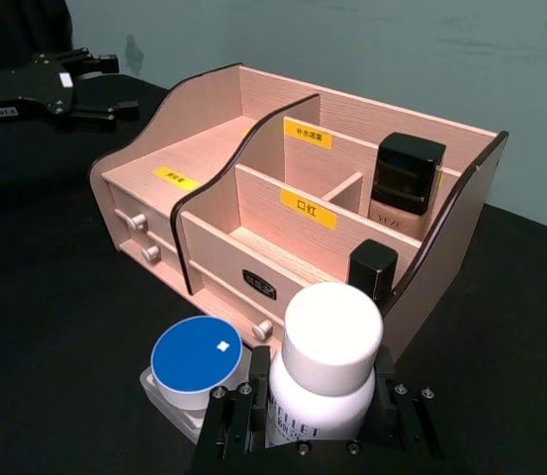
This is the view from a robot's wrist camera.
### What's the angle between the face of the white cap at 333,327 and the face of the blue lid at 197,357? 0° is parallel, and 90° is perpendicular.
5°

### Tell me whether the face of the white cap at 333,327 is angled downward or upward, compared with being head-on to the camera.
up

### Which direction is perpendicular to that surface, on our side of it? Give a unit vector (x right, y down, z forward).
x=0.01, y=-0.75, z=-0.66

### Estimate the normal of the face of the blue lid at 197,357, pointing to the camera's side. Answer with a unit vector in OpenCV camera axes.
x=-0.07, y=-0.78, z=-0.63

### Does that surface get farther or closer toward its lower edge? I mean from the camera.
closer

